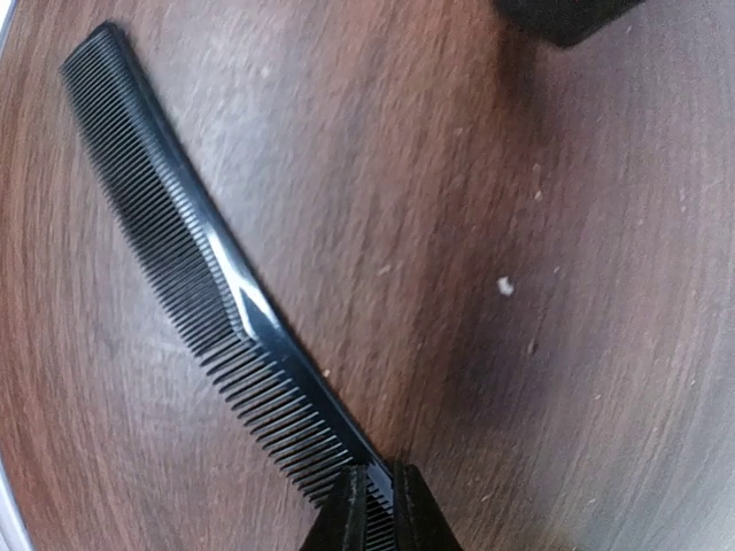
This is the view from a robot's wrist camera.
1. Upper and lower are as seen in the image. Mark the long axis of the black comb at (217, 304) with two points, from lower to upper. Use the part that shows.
(405, 539) and (77, 36)
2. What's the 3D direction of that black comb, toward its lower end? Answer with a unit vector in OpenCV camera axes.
x=0.51, y=0.84, z=0.18
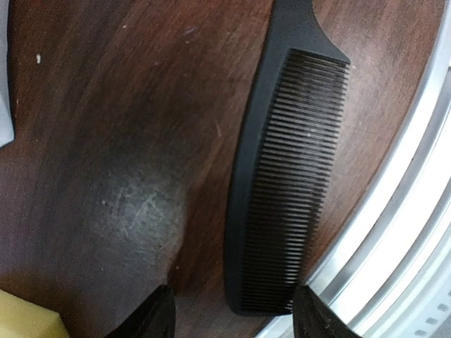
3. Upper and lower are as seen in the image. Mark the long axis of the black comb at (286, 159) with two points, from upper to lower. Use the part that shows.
(309, 0) and (248, 316)
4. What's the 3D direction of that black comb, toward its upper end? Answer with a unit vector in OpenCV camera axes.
x=0.15, y=-0.97, z=-0.18
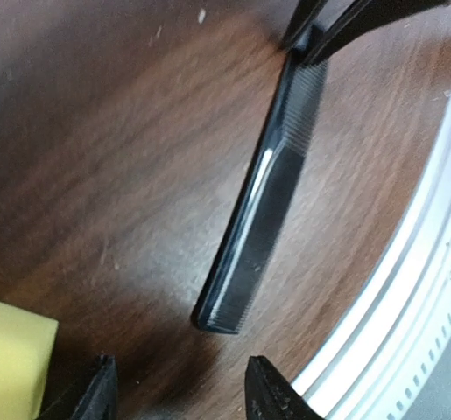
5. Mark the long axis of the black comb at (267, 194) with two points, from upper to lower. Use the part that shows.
(309, 50) and (212, 334)
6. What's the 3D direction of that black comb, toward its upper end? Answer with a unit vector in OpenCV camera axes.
x=0.35, y=-0.92, z=0.19
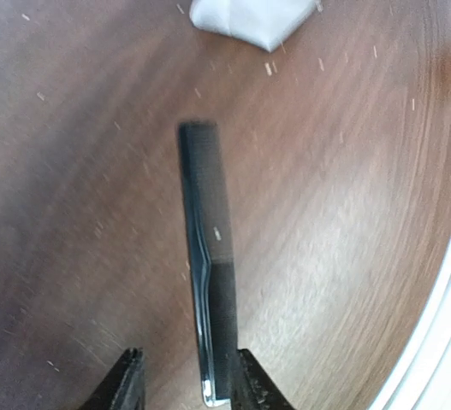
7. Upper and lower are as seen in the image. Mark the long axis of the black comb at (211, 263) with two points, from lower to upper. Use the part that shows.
(221, 405) and (198, 121)
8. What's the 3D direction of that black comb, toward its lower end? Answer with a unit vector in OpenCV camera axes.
x=0.10, y=0.98, z=-0.18
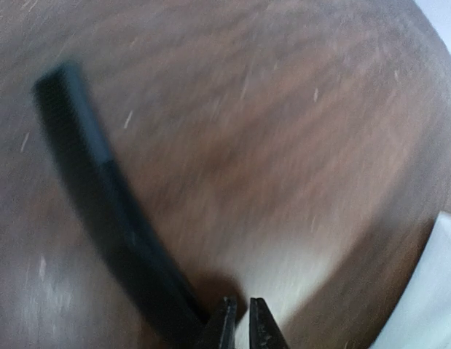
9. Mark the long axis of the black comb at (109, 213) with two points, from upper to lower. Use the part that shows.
(53, 67) and (194, 342)
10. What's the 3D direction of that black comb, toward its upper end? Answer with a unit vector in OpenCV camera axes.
x=-0.48, y=-0.88, z=0.02
